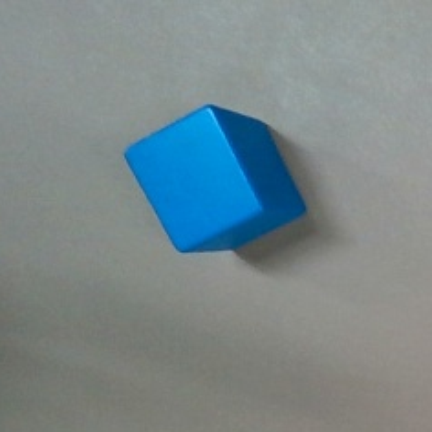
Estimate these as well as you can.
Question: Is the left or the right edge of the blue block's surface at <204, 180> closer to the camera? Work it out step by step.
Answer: Normal (right, down, forward): (-0.45, 0.02, -0.89)
Result: The right edge.

